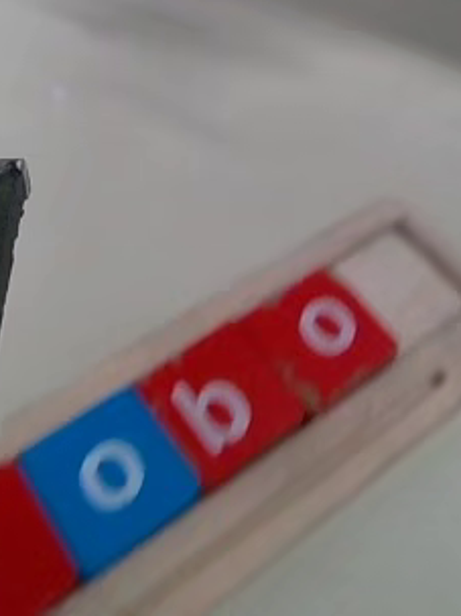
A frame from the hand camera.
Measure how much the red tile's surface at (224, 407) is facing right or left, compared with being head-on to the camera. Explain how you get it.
Normal (right, down, forward): (0.11, -0.46, -0.88)
Result: Right by 7°.
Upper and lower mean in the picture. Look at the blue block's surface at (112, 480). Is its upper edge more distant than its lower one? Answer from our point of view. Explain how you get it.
Normal (right, down, forward): (0.12, -0.45, -0.88)
Result: Yes.
